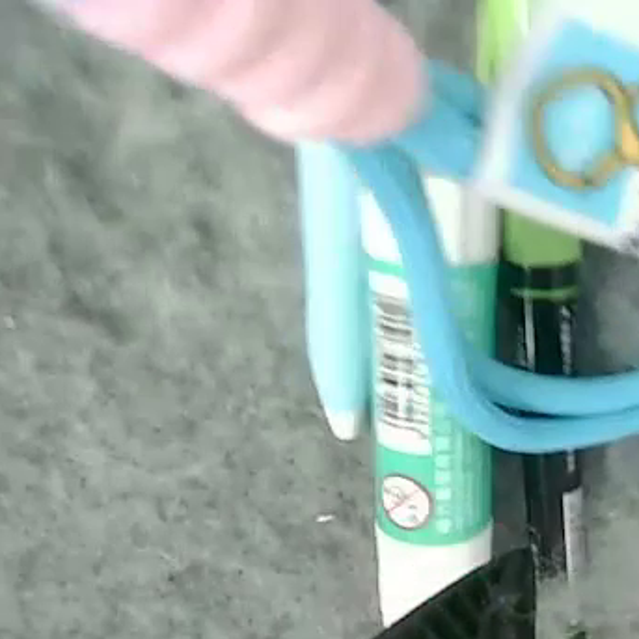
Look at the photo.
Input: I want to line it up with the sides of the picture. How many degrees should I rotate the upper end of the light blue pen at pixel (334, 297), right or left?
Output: Turn it right by 5 degrees
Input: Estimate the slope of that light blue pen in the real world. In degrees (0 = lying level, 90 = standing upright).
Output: 1 degree
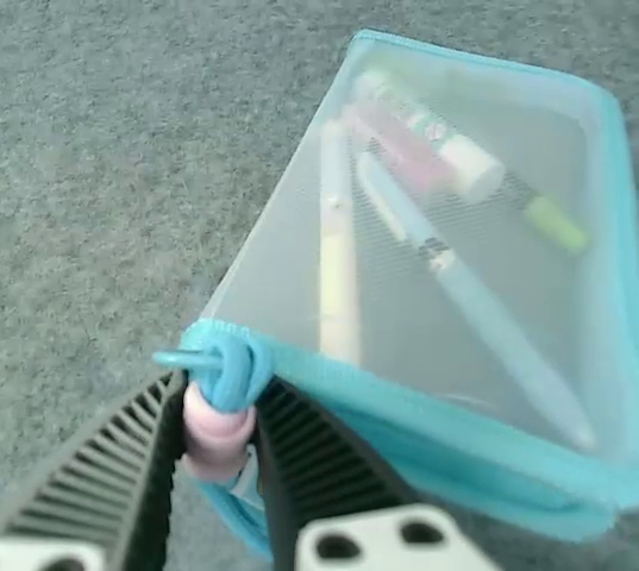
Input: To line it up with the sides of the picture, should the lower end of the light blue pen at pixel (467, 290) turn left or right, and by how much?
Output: Turn it left by 38 degrees
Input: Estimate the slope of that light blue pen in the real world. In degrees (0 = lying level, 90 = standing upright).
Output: 0 degrees
